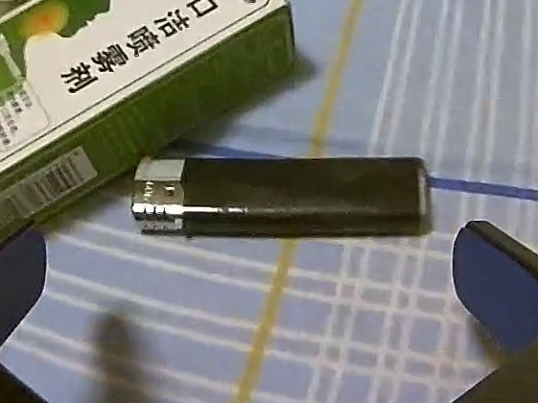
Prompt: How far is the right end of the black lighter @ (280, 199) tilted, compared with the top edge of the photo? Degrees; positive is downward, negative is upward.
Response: 0

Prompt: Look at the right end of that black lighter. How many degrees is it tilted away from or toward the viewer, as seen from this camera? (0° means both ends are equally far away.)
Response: toward by 5 degrees

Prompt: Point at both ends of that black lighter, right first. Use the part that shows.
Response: (430, 196) and (130, 197)

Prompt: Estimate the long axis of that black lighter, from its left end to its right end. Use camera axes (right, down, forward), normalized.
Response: [1.00, 0.00, -0.09]

